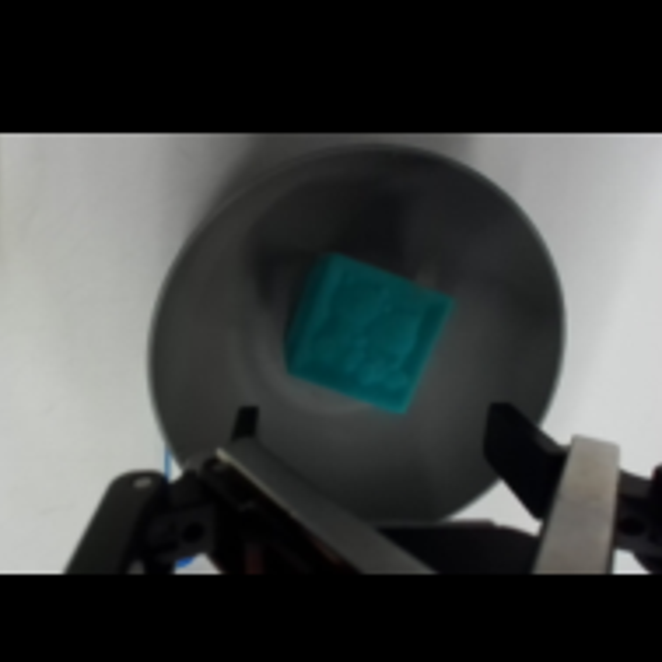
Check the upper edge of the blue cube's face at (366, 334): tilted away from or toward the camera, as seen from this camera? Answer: Toward.
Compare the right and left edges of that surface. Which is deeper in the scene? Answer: Right.
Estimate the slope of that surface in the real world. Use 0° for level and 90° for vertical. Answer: 4°.
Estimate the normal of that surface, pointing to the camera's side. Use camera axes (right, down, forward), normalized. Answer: x=0.12, y=0.19, z=-0.97
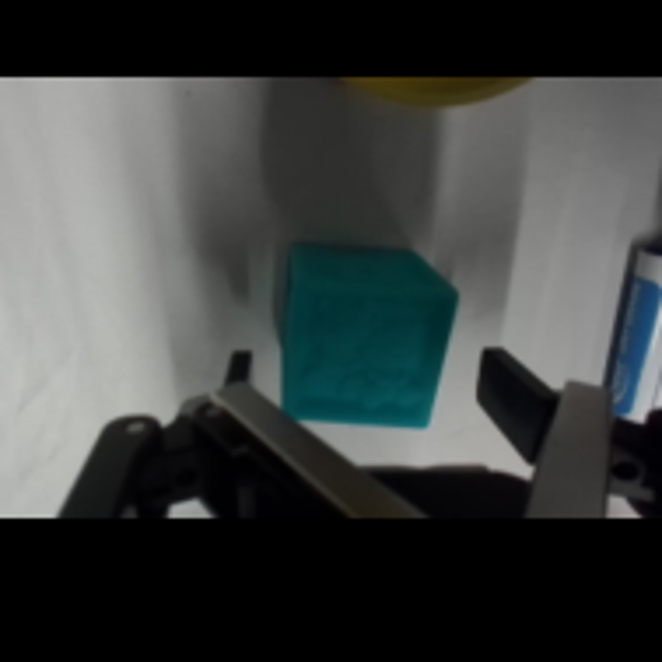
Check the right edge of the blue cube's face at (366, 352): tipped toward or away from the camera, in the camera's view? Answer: Away.
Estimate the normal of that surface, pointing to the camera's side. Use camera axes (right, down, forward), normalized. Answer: x=0.08, y=0.40, z=-0.91
